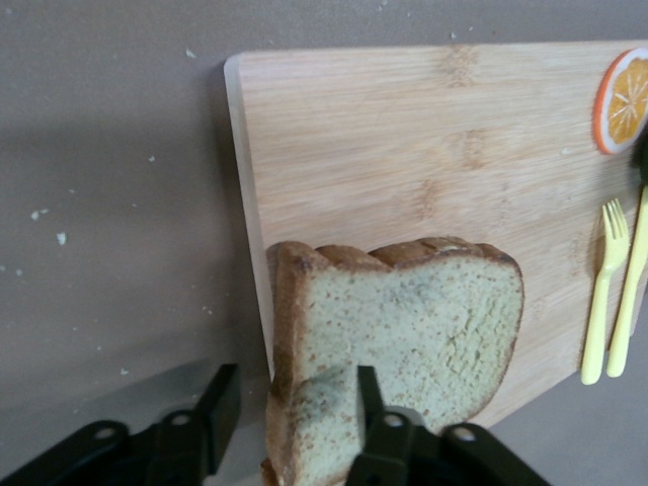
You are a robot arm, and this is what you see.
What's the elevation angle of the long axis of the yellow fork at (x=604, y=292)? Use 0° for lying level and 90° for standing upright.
3°
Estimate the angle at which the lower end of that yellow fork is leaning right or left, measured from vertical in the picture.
left by 12°
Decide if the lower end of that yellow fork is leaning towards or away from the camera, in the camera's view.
away
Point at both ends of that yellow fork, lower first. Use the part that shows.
(x=585, y=384) and (x=623, y=199)
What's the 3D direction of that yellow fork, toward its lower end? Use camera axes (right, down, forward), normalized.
(0.16, 0.88, 0.45)
